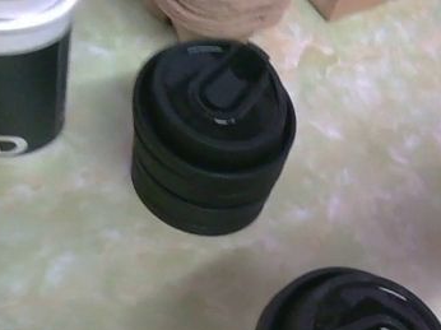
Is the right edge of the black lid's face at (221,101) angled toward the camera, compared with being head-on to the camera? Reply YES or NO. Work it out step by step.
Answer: Normal (right, down, forward): (0.18, -0.47, -0.87)
Result: NO
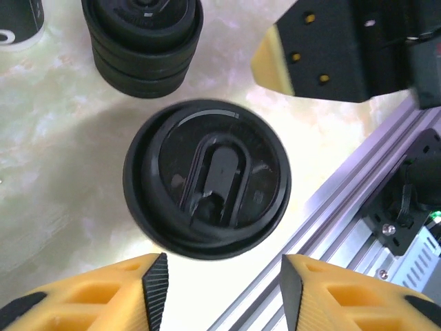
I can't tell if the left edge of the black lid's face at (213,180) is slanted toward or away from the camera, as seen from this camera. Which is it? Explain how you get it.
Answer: Normal (right, down, forward): (0.28, -0.37, -0.89)
Result: toward the camera
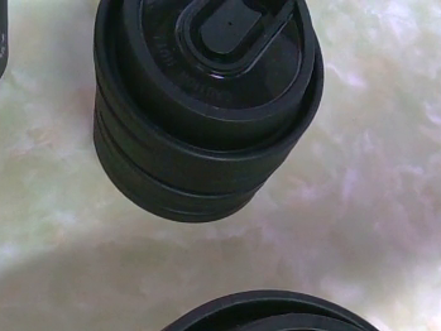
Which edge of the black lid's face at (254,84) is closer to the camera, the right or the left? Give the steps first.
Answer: Normal (right, down, forward): (0.27, -0.31, -0.91)
Result: the left edge
